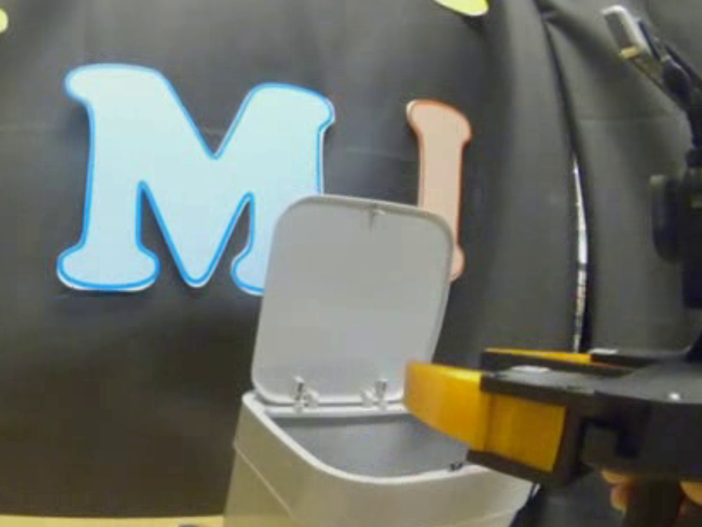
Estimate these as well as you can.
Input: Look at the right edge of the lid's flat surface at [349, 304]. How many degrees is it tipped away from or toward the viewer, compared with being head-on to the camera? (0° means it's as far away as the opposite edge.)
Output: away by 30 deg
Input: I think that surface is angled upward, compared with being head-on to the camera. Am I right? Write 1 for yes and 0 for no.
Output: 0
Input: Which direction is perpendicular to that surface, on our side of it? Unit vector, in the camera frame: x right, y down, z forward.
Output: x=0.50, y=0.10, z=-0.86
